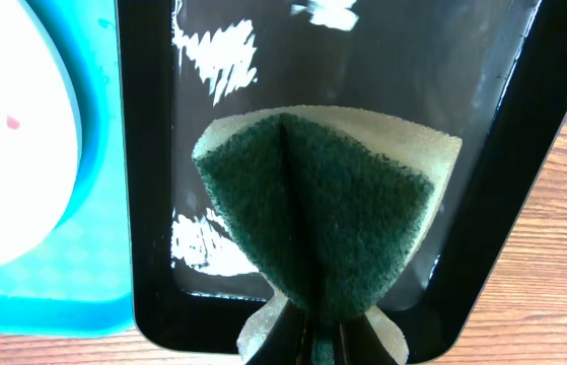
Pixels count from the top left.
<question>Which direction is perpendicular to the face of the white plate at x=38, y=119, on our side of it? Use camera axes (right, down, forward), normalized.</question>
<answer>x=-0.02, y=0.41, z=-0.91</answer>
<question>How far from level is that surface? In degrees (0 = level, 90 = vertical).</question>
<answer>1°</answer>
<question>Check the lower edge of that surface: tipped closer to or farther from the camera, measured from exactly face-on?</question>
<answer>farther from the camera</answer>
